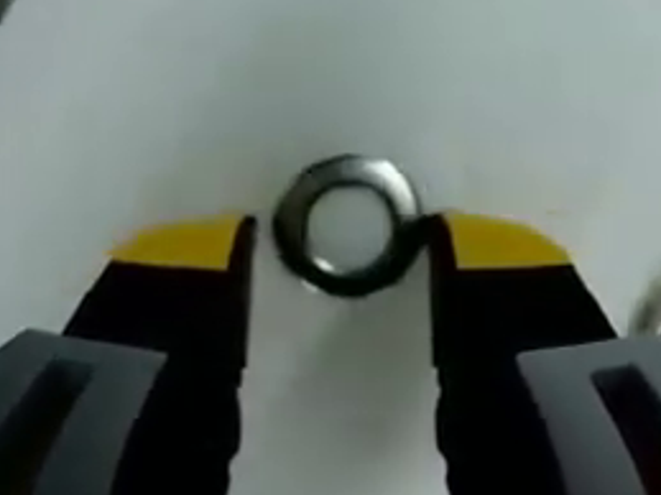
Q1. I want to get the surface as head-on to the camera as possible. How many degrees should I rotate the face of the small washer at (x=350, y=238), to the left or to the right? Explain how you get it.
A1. Normal (right, down, forward): x=-0.01, y=0.12, z=-0.99
Result: Turn it 2° left.

